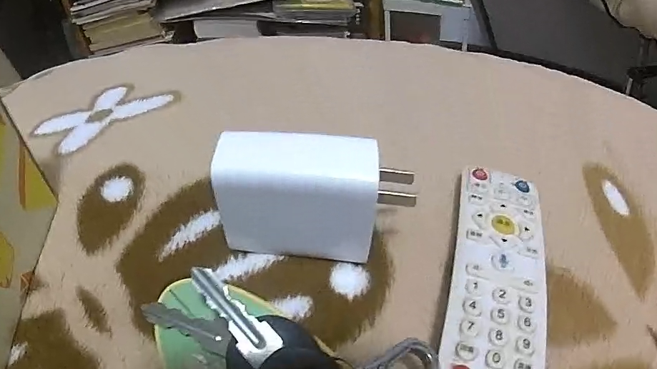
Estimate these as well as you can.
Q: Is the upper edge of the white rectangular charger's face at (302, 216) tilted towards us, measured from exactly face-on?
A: yes
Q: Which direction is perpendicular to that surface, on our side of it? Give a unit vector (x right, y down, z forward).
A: (-0.07, 0.67, -0.74)
